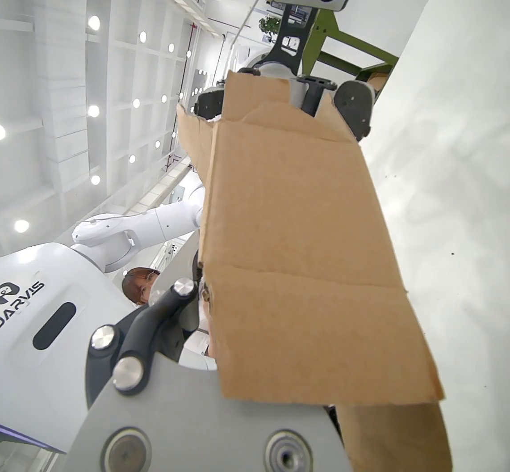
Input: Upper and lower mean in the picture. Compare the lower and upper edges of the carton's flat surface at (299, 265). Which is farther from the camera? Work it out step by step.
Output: Normal (right, down, forward): x=0.19, y=-0.48, z=-0.86
Result: The upper edge
